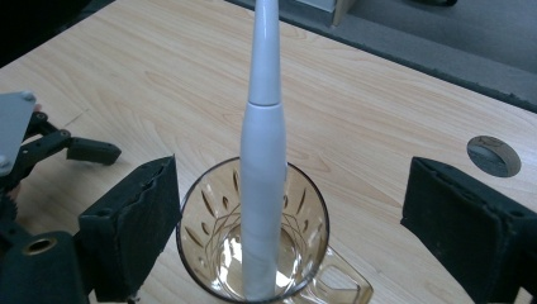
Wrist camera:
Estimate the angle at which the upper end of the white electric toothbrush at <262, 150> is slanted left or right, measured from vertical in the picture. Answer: 2° right
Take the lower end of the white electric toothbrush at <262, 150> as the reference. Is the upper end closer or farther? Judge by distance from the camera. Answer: closer
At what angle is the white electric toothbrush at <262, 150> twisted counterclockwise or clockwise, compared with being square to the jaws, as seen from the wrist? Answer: 1° clockwise
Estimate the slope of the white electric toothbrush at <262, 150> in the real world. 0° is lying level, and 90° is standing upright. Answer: 60°
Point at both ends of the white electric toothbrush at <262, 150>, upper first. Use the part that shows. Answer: <266, 0> and <258, 299>
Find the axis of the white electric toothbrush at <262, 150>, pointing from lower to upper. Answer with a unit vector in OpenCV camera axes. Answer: [0.03, -0.88, -0.47]
